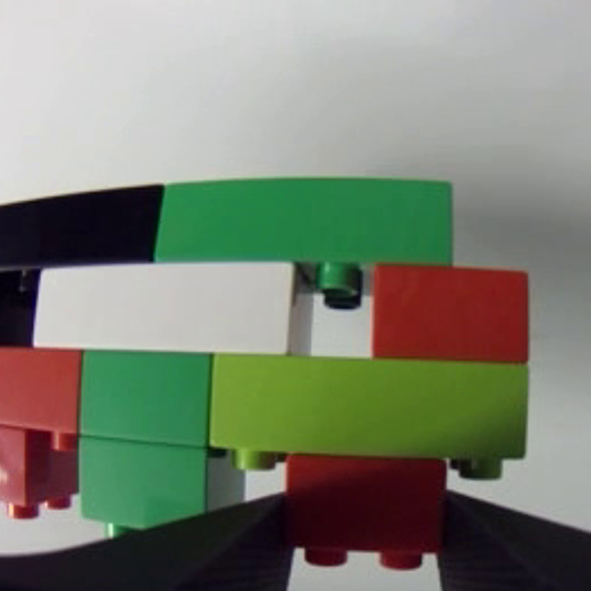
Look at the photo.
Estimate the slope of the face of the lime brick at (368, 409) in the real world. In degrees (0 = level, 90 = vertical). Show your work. Normal (right, down, forward): [-0.15, -0.26, -0.95]
Up: [-0.42, 0.58, -0.70]
Result: 55°
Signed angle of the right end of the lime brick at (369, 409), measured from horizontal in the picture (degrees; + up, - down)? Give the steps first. Ends: right (527, 413); left (211, 401)
Result: -2
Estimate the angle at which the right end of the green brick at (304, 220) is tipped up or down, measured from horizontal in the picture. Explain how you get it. Ends: right (453, 227); left (156, 221)
Result: 1° down
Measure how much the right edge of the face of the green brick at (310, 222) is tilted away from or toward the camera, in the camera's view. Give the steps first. Normal (right, down, forward): [-0.16, -0.20, -0.97]
Result: 8° toward the camera
